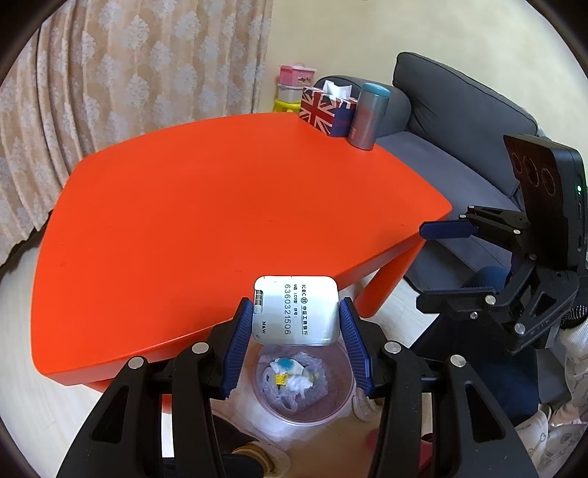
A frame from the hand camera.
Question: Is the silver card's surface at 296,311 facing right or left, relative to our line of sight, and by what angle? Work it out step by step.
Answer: Normal (right, down, forward): [0.05, -0.52, -0.85]
Result: right by 4 degrees

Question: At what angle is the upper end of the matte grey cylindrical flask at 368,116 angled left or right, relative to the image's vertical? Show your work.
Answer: Ends: upper 379,84; lower 358,148
Result: right by 18 degrees

